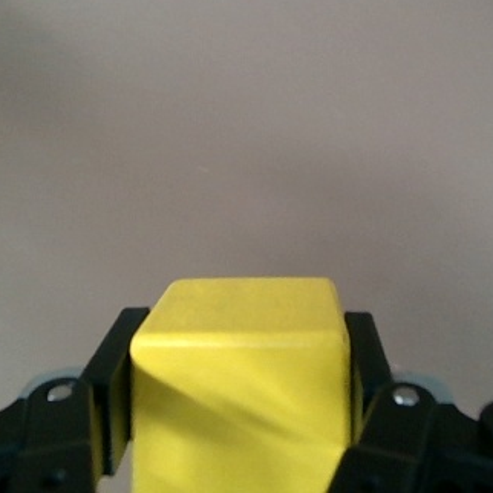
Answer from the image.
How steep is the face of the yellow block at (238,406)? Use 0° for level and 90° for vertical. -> 11°.
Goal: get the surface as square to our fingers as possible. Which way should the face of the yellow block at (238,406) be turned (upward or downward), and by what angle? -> Turn it 9° down.
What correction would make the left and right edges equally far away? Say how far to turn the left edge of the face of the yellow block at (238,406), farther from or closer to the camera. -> Turn it 5° closer to the camera.
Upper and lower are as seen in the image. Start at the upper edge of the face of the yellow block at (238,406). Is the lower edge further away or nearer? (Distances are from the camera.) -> Further away.
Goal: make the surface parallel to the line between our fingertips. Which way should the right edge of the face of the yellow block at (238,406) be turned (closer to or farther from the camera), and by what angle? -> 0°.
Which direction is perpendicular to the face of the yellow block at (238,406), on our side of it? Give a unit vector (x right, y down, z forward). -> [-0.07, 0.15, -0.99]
